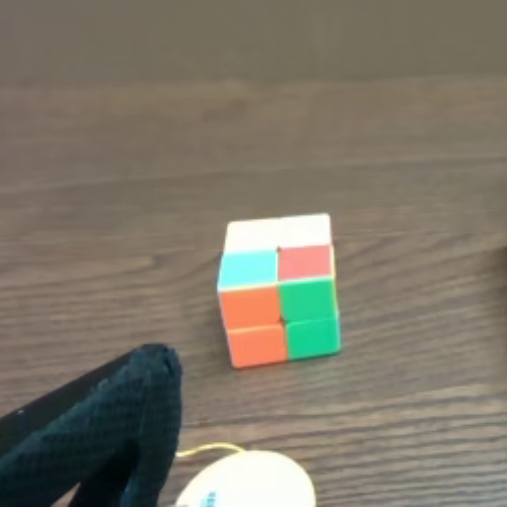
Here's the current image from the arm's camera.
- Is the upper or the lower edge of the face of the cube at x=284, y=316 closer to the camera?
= The upper edge.
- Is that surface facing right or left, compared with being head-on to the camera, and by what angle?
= 0°.
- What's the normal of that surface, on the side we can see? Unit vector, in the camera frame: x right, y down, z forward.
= x=-0.04, y=0.65, z=-0.75
